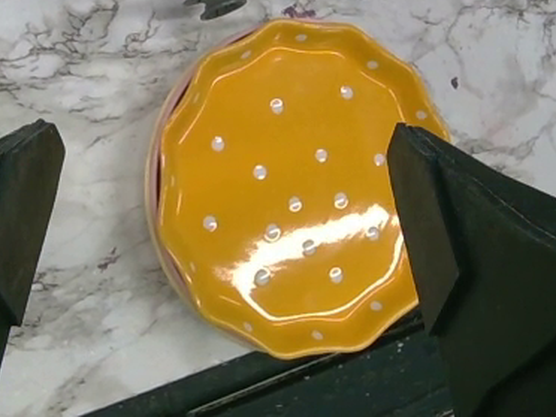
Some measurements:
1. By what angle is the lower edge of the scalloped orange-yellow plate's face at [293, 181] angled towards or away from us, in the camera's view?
1 degree away
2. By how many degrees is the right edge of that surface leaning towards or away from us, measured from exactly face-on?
26 degrees away
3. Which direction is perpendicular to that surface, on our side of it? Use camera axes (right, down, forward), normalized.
x=0.41, y=0.05, z=-0.91
